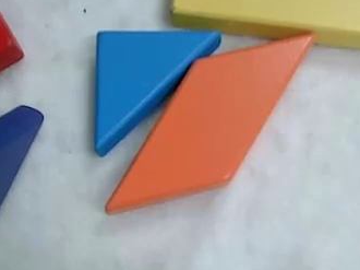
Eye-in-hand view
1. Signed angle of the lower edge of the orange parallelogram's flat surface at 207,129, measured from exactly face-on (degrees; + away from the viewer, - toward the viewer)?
-18
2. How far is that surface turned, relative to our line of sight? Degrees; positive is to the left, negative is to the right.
0
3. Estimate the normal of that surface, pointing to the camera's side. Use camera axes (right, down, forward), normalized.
x=-0.06, y=-0.29, z=-0.95
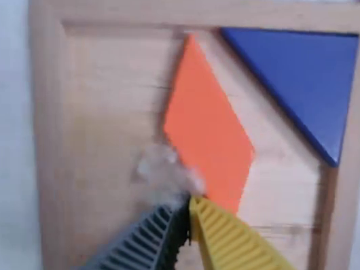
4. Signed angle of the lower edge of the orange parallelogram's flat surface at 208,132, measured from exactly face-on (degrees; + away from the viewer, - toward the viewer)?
10
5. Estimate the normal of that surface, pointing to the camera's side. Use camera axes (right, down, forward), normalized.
x=0.01, y=0.18, z=-0.98
